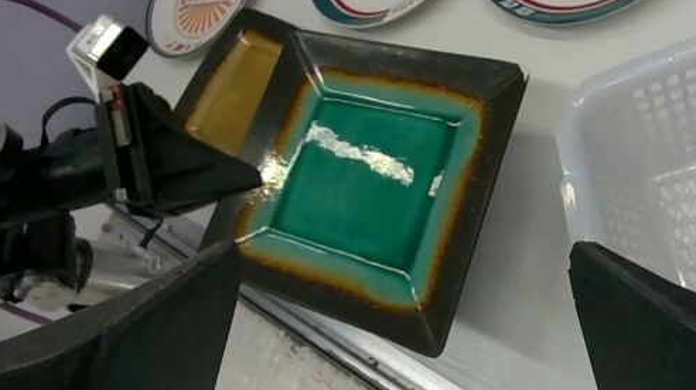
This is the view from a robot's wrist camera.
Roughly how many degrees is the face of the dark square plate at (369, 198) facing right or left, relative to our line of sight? 26 degrees left
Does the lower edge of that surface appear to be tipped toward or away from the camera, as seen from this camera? toward
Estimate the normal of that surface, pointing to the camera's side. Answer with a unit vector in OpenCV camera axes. x=-0.46, y=-0.24, z=-0.85
